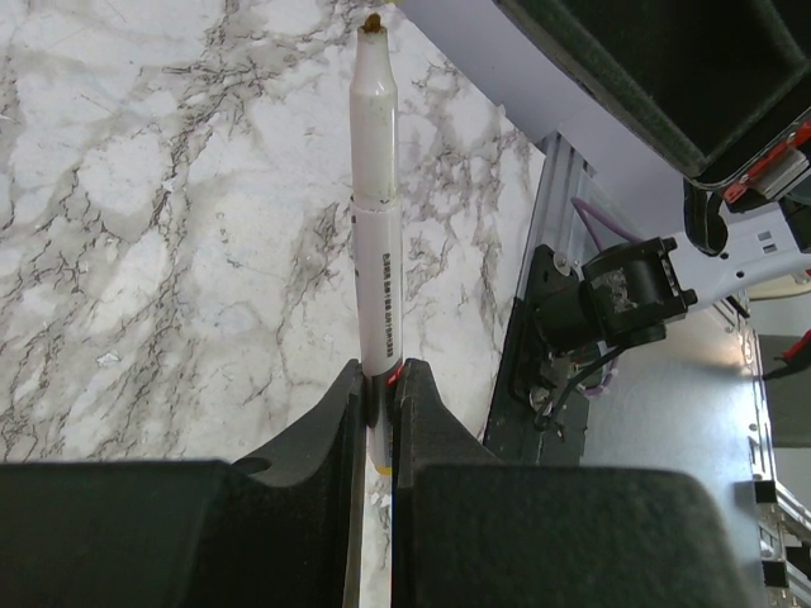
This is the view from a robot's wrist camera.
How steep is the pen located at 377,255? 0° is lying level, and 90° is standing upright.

47 degrees

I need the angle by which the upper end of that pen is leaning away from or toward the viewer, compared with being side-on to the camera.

Toward by 41 degrees

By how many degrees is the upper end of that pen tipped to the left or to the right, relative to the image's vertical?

Left by 1 degree

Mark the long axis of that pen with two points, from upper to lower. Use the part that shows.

372,14 and 382,474

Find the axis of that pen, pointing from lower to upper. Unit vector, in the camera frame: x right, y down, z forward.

x=0.02, y=-0.78, z=-0.62

